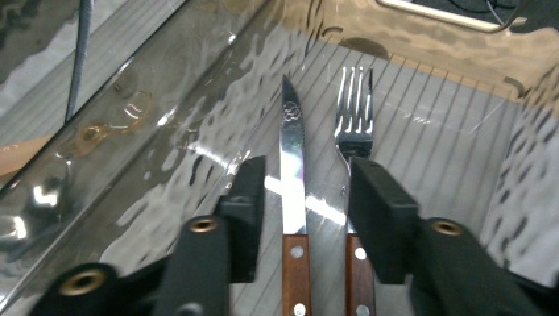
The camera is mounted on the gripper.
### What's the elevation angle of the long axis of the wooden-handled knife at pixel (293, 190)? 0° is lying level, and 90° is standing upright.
4°

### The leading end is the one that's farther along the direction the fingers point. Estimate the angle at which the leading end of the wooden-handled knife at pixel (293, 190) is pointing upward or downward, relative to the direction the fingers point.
upward by 43°

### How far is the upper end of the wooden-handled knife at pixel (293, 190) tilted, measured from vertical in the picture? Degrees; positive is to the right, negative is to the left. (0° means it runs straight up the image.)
-2

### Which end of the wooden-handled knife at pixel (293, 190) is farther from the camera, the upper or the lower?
the upper end

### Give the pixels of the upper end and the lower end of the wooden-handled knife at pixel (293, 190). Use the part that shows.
(289, 76) and (298, 315)

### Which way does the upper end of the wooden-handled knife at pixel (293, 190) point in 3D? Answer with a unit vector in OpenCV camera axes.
x=-0.01, y=-0.87, z=0.49

